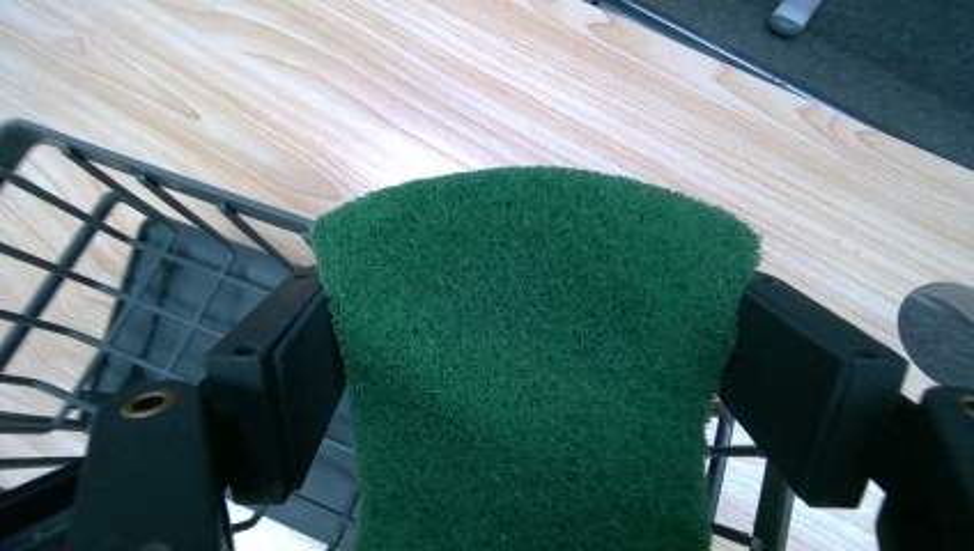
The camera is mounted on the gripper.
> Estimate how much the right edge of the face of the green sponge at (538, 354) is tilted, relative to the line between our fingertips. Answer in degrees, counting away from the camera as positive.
0
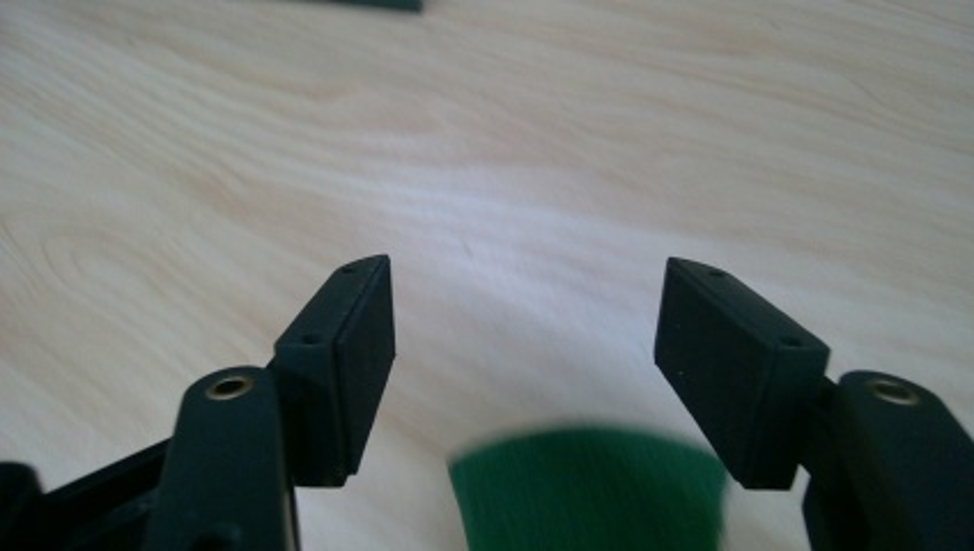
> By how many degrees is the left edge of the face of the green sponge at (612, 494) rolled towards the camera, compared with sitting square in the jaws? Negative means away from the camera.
-3
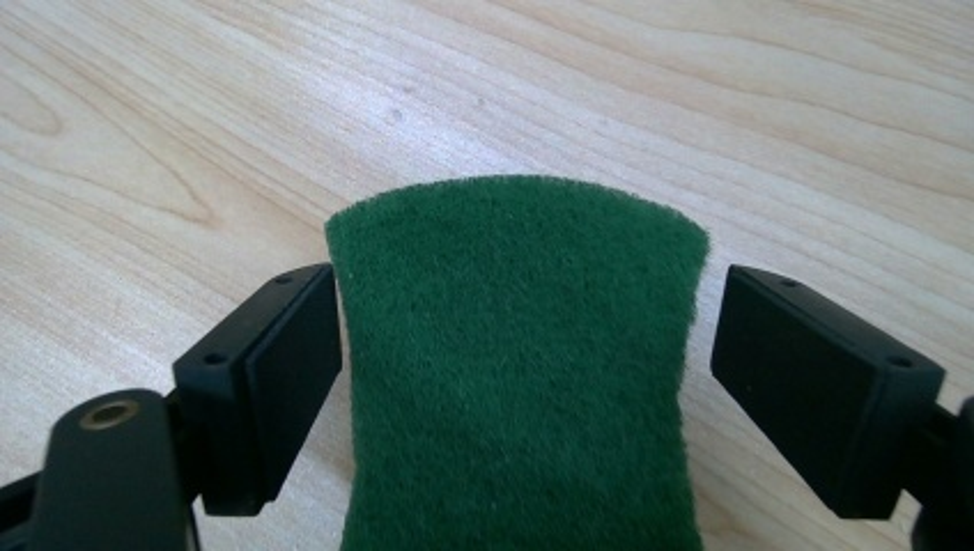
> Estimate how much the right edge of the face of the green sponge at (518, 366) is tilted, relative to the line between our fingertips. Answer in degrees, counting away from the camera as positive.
1
